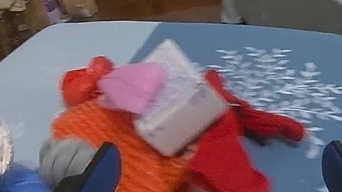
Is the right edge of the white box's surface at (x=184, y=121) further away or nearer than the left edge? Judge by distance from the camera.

Further away

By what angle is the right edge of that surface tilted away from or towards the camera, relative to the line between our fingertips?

Away from the camera by 19 degrees

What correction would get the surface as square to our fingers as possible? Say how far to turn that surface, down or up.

Turn it up by 3 degrees

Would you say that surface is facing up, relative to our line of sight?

No

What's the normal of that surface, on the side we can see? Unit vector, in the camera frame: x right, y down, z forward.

x=0.18, y=0.36, z=-0.91

